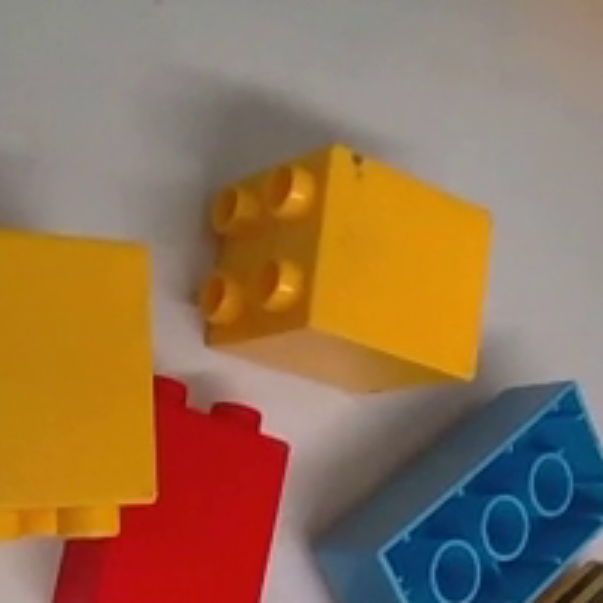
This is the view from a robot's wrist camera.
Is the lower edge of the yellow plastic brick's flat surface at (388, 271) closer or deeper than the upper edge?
closer
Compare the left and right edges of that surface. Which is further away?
right
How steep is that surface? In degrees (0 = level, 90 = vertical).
1°
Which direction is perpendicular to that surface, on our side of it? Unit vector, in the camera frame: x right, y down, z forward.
[0.60, -0.14, -0.79]
